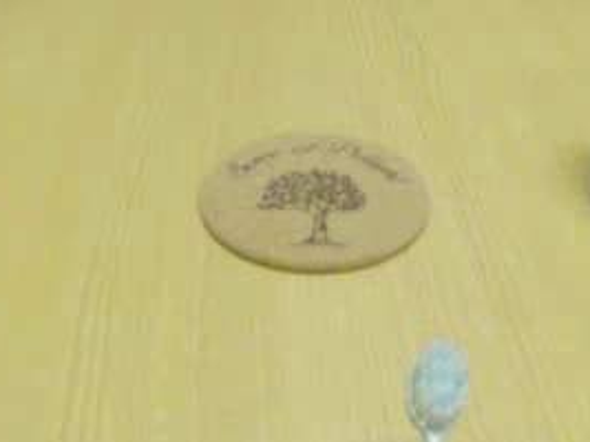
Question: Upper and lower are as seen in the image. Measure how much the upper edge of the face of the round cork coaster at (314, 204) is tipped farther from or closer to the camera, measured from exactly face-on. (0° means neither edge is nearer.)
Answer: Farther from the camera by 49 degrees.

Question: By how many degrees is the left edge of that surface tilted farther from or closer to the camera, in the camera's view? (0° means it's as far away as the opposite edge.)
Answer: Closer to the camera by 4 degrees.

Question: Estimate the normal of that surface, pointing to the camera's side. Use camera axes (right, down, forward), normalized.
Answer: [0.03, -0.73, -0.68]

